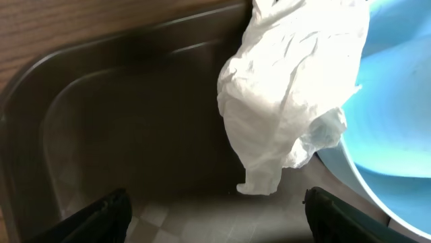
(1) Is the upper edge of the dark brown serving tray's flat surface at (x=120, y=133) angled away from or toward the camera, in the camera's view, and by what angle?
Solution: away from the camera by 3°
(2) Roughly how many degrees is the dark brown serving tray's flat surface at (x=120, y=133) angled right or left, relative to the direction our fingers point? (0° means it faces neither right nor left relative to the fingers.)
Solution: right by 7°
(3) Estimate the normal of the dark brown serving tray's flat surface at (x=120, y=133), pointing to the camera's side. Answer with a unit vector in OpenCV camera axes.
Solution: [0.10, -0.10, -0.99]
